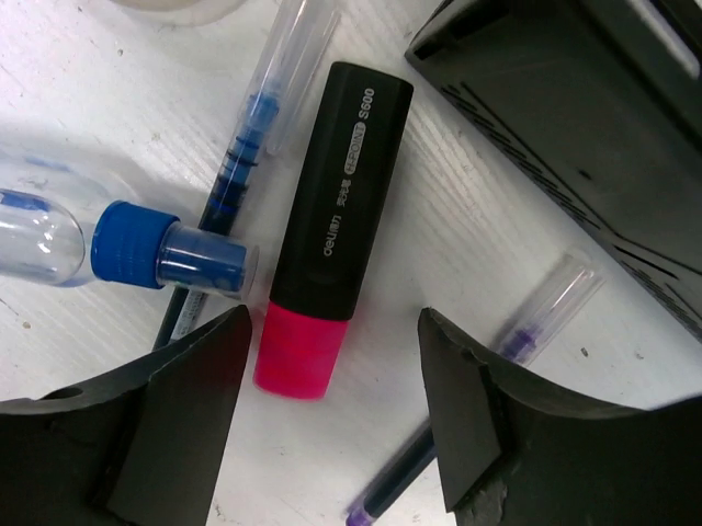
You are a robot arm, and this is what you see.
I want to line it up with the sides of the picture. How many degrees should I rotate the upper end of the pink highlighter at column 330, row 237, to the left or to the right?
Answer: Turn it 16 degrees left.
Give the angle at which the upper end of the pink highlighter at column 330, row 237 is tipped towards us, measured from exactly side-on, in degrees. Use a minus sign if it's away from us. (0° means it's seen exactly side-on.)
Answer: 14
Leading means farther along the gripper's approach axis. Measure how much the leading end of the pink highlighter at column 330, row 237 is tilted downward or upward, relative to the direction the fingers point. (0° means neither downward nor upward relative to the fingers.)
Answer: 55 degrees up.
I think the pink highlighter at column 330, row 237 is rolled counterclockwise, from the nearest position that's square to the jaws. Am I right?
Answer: No.
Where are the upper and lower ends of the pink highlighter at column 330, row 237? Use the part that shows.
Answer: column 377, row 71 and column 285, row 396
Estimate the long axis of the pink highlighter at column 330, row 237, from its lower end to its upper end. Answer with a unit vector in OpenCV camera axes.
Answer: [0.28, -0.93, -0.26]
